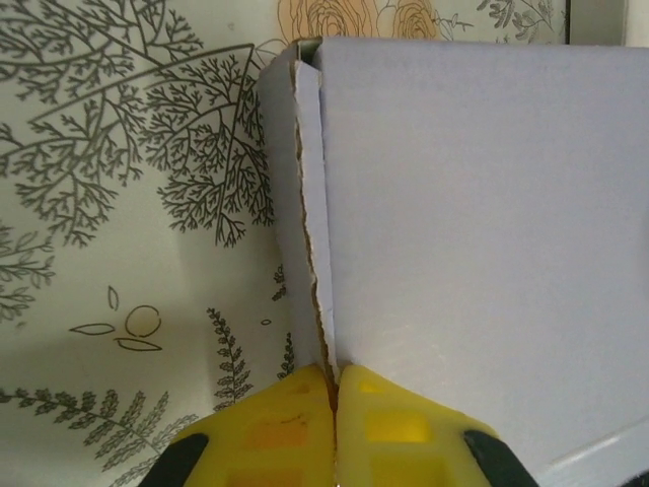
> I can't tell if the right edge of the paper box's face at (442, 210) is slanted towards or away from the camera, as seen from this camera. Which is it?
Away.
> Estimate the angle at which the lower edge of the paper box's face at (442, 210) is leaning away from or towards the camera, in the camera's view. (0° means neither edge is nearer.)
10 degrees away.
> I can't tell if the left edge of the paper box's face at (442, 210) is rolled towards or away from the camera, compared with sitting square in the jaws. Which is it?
Towards.
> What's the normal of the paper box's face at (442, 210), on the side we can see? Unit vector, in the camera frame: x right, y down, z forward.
[0.48, 0.18, -0.86]
